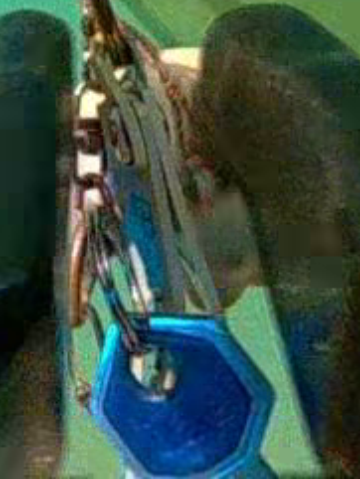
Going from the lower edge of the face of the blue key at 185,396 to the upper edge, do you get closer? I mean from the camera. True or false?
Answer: True.
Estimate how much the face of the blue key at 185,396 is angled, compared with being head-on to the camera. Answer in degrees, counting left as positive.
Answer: 4
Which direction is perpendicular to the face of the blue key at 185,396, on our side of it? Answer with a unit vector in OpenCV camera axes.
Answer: x=-0.06, y=0.25, z=-0.97
